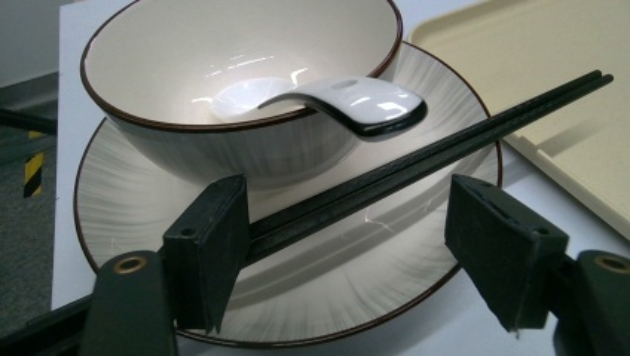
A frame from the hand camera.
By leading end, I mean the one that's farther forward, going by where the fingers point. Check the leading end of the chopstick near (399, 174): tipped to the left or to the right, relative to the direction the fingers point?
To the right.
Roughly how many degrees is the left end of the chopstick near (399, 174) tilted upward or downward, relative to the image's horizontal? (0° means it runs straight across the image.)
25 degrees downward.
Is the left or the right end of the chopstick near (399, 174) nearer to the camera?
The left end.
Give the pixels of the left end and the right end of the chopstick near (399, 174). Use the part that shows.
(240, 250) and (610, 73)
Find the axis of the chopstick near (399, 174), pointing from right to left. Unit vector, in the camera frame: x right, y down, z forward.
(-0.87, 0.38, -0.31)
